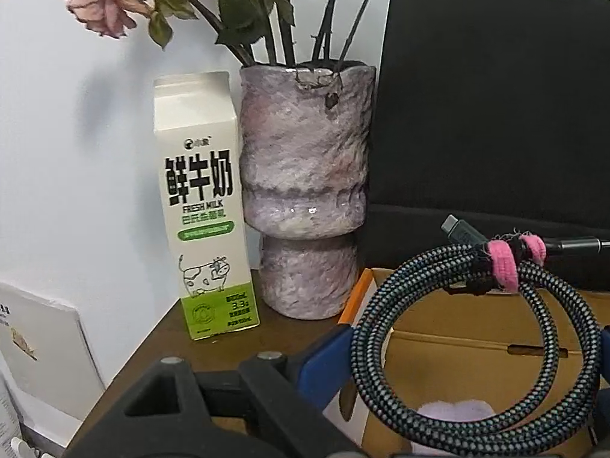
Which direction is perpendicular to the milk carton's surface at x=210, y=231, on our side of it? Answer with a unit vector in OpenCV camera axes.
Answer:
(0.31, 0.35, -0.88)
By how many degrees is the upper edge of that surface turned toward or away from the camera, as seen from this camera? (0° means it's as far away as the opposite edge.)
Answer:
Toward the camera by 21 degrees.
